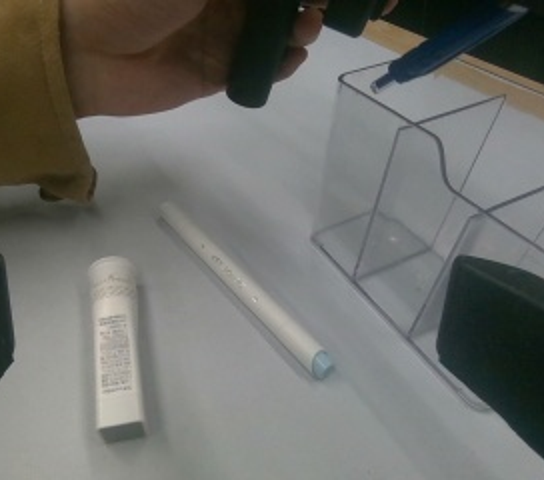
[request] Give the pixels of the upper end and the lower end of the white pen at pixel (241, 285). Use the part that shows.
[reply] (162, 205) and (328, 373)
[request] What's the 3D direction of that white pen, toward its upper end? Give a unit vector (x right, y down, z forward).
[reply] [-0.65, -0.56, 0.51]
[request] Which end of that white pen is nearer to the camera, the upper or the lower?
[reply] lower
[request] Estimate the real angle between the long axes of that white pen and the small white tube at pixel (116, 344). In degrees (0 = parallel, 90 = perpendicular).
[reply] 24 degrees
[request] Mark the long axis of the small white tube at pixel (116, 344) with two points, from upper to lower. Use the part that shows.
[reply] (111, 256) and (122, 440)
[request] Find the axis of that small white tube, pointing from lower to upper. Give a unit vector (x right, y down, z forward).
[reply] [-0.29, -0.71, 0.64]
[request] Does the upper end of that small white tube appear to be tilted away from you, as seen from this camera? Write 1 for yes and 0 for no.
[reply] 1
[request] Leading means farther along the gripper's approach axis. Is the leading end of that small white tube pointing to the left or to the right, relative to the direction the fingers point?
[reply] left
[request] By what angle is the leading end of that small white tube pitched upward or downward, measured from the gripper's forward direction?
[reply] up by 28 degrees
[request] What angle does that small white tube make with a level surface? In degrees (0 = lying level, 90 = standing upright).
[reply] 3 degrees
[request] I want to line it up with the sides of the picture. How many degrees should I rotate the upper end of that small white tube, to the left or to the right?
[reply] turn it right by 3 degrees
